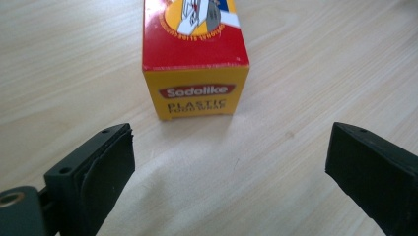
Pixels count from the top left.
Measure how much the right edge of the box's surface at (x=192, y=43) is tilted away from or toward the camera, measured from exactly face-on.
1° away
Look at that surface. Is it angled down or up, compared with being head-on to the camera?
up
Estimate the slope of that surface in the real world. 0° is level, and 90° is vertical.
2°
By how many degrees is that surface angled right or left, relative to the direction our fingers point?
6° right
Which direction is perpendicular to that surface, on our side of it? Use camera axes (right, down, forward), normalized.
(0.08, -0.41, -0.91)
